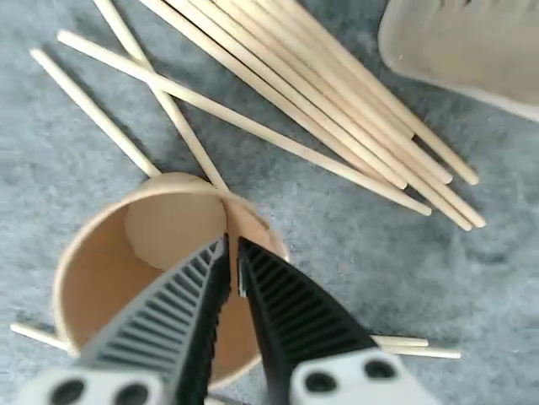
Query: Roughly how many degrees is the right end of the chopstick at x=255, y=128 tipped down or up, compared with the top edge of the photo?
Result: 26 degrees down
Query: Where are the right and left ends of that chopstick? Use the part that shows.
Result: x=430, y=213 and x=58, y=33
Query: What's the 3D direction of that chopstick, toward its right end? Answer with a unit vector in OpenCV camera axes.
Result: (0.90, 0.40, 0.19)
